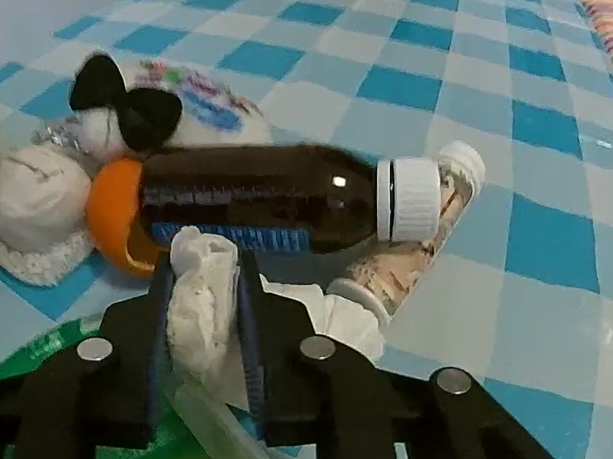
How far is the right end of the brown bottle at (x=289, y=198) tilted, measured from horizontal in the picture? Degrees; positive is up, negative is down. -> -6
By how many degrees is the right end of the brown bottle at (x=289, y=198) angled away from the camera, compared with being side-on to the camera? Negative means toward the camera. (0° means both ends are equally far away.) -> -6
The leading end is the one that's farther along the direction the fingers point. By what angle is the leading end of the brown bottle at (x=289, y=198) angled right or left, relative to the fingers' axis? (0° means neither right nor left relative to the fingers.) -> left by 72 degrees
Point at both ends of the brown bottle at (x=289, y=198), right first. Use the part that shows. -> (x=438, y=212) and (x=139, y=181)
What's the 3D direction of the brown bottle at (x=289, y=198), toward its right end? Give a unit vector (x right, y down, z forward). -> (0.99, 0.11, -0.05)
